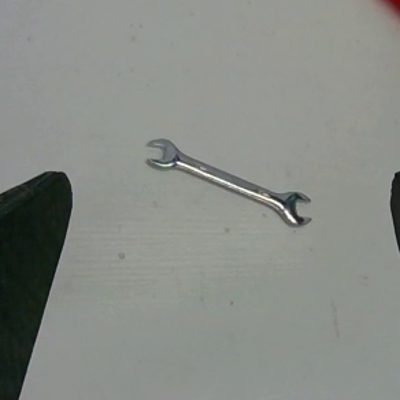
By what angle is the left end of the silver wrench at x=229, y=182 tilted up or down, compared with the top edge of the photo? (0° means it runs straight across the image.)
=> up by 22 degrees
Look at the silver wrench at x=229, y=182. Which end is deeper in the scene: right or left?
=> the right end
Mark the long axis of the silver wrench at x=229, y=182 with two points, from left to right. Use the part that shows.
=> x=146, y=147 and x=312, y=216
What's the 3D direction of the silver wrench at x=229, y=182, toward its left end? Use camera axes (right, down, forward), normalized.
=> (-0.91, -0.37, -0.20)
